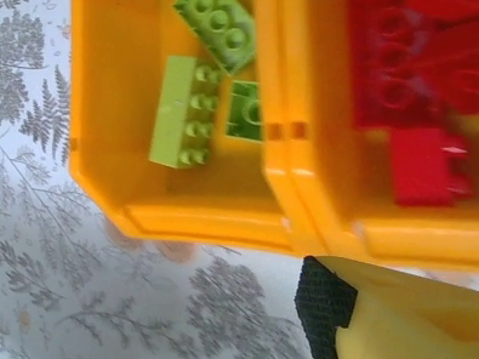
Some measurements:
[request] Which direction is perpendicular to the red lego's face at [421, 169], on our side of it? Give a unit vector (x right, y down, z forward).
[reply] (-0.43, 0.02, -0.90)
